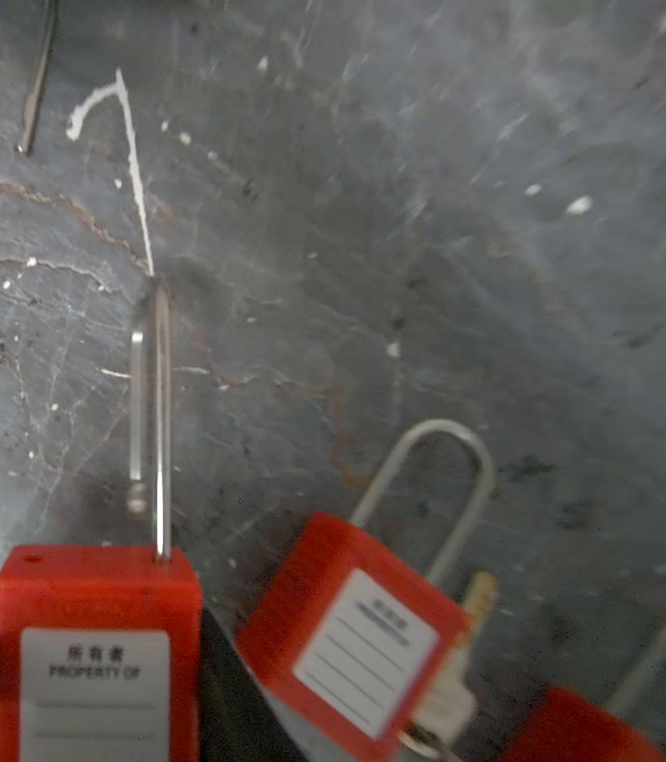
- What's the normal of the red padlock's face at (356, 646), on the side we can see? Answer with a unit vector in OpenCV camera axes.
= [0.52, -0.05, -0.85]
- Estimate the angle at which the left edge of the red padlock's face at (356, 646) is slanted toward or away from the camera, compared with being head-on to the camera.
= toward by 34°
